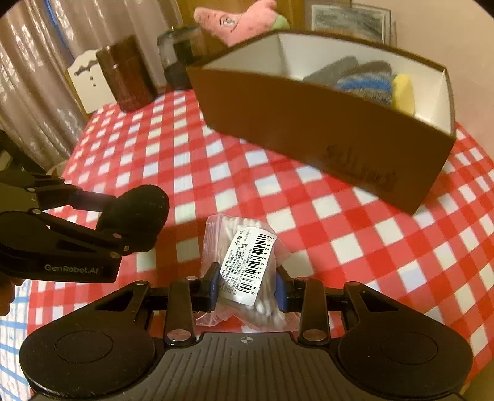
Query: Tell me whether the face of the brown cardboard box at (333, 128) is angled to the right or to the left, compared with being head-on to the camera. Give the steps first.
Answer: Normal (right, down, forward): [-0.62, 0.69, -0.37]
Result: to the left
